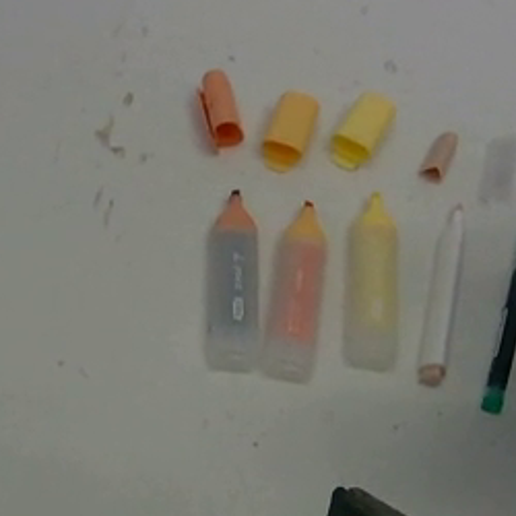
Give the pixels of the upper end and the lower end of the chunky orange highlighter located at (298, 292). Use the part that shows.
(307, 203) and (288, 380)
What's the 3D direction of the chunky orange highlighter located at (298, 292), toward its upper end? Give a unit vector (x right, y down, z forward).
x=0.11, y=-0.86, z=0.50
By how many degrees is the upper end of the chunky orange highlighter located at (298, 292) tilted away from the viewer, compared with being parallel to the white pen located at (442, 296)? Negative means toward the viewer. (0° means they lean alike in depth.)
-6
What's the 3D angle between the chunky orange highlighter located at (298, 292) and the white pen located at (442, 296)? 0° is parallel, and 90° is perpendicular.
9°
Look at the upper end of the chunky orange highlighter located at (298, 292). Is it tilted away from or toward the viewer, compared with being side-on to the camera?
Away
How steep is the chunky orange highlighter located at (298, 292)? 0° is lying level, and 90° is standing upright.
3°
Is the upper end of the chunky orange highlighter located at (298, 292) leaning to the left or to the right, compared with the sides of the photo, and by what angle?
Right by 6°
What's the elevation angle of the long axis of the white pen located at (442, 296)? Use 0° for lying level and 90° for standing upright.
2°
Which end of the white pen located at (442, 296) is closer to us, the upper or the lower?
Lower
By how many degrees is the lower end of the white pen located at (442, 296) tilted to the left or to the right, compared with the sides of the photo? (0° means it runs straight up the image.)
Left by 9°
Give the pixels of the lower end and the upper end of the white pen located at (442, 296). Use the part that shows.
(428, 385) and (457, 205)
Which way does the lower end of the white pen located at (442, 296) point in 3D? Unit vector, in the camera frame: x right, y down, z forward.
x=-0.22, y=0.79, z=-0.58
